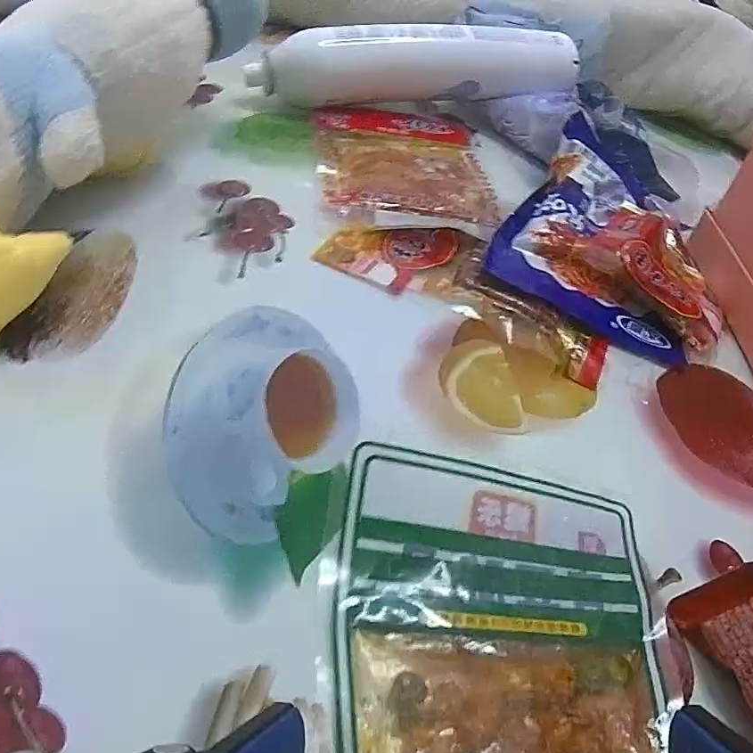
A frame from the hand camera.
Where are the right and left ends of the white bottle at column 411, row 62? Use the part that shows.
column 578, row 67 and column 244, row 77
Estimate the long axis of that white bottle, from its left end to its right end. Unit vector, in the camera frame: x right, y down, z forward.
(0.96, -0.19, 0.23)
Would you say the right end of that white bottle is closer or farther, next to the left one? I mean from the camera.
Farther.
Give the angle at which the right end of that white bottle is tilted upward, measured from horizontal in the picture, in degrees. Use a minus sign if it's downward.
2
